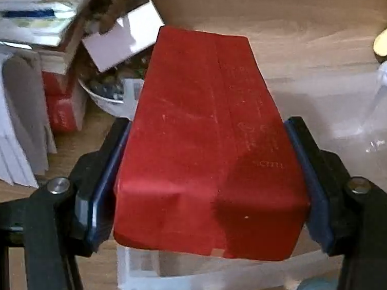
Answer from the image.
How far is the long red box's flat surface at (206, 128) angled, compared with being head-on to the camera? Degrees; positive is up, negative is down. 53
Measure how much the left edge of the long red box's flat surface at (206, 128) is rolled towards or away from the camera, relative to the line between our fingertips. Towards by 9 degrees
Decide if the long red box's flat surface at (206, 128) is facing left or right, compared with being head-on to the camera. Right
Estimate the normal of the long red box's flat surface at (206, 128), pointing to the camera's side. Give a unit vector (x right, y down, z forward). x=0.14, y=-0.75, z=-0.64
